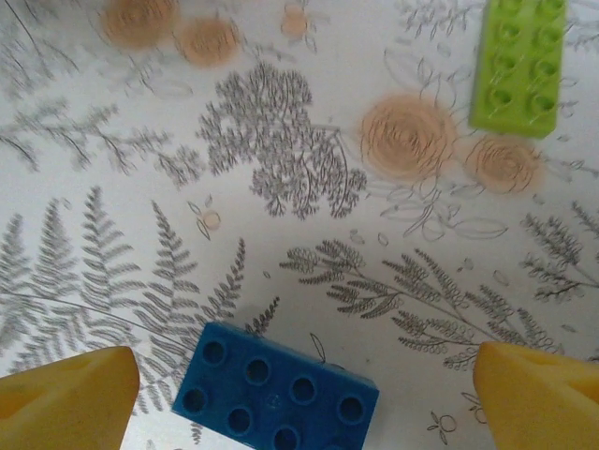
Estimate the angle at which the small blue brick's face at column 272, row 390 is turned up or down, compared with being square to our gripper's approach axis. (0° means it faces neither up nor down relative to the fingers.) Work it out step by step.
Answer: Normal (right, down, forward): [-0.09, -0.23, -0.97]
Fingers: [0.00, -0.42, 0.91]
Result: 38 degrees up
